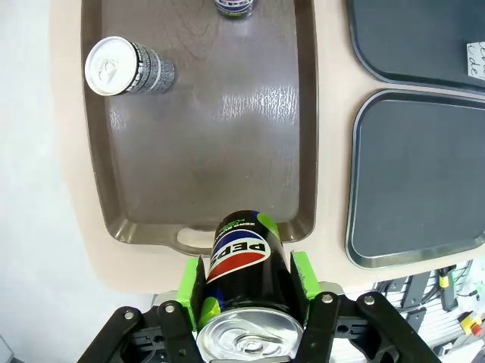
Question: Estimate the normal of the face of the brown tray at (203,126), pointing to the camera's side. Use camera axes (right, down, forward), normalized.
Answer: [-0.03, 0.32, -0.95]

